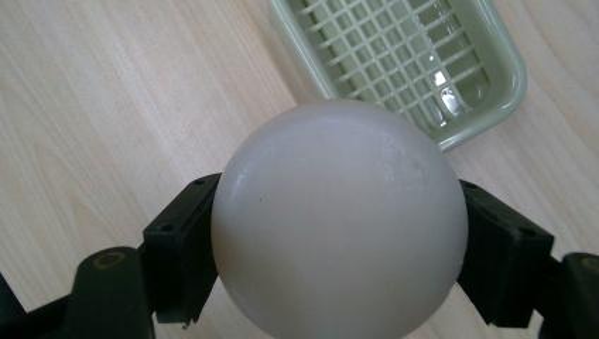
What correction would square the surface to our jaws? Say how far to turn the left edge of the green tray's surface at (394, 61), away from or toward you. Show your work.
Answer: Normal (right, down, forward): (-0.11, 0.13, -0.99)
Line between the fingertips: (1.00, 0.01, 0.01)
Result: Turn it toward me by 7 deg.
